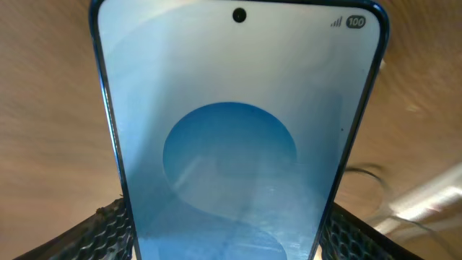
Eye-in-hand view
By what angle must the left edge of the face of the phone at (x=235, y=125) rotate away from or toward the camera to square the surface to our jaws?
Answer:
turn it 2 degrees toward the camera
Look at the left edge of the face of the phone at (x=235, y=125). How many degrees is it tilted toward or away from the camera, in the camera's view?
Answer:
1 degree away
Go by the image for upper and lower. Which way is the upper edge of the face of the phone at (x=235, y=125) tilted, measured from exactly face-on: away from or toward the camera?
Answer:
toward
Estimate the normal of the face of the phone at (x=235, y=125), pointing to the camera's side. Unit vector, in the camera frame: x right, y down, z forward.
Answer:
x=-0.04, y=0.43, z=-0.90
